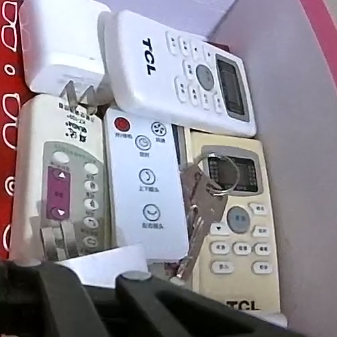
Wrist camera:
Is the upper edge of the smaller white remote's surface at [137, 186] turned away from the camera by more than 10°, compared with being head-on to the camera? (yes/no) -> Yes
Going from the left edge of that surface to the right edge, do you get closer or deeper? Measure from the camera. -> Deeper
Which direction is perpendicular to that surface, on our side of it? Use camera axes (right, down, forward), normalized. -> (0.51, -0.48, -0.72)
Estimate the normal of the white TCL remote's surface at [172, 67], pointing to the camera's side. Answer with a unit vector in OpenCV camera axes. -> (0.74, -0.24, -0.62)
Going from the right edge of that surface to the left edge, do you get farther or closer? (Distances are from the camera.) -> Closer
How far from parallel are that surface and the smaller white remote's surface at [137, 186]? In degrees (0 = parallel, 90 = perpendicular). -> 20°
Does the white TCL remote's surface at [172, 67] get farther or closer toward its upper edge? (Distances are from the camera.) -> Farther
